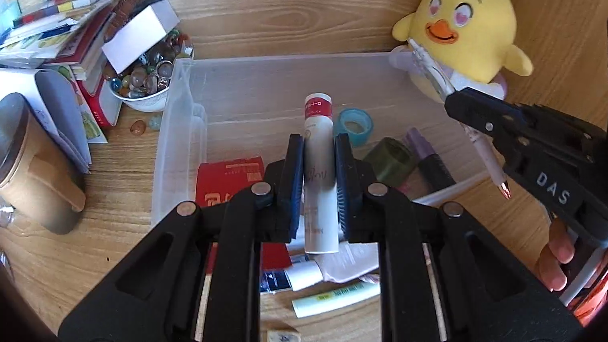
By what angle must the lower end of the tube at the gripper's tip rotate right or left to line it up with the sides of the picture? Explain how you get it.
Ends: lower x=322, y=254; upper x=317, y=93
Result: turn it 2° left

